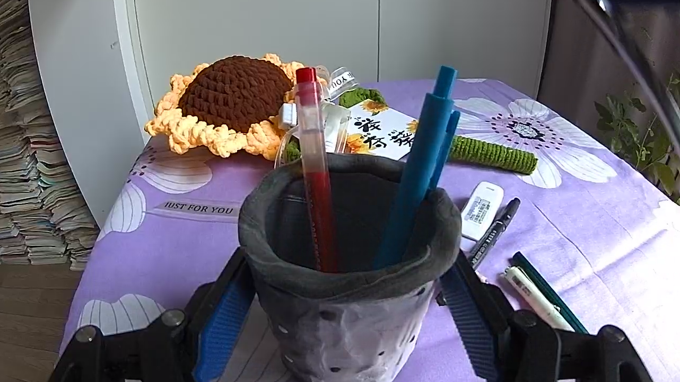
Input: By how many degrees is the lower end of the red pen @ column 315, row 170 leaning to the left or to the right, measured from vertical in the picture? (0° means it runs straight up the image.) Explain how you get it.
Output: Ends: lower column 327, row 272; upper column 306, row 68
Result: 6° right.
